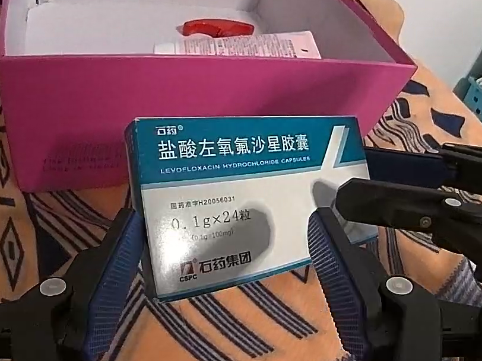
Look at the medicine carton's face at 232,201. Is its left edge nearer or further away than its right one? Nearer
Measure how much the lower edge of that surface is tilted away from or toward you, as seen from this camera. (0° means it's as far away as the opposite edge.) Toward me by 6 degrees
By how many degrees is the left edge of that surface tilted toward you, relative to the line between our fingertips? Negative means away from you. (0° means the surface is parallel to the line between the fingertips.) 26
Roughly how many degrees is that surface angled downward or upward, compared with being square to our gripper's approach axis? Upward by 34 degrees
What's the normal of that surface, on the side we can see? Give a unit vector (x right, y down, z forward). x=0.49, y=-0.15, z=-0.86
